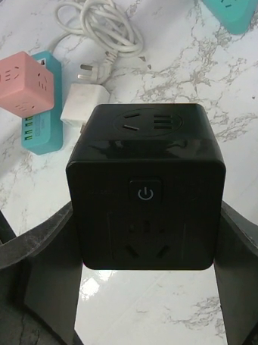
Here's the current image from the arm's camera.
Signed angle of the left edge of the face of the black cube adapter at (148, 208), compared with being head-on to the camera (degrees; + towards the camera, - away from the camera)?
-1
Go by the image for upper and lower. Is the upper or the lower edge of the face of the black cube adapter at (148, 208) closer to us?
upper
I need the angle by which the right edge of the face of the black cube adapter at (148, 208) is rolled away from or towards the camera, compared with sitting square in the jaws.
0°
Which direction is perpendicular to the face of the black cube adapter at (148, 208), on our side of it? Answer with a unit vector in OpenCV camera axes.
x=-0.07, y=0.53, z=-0.85
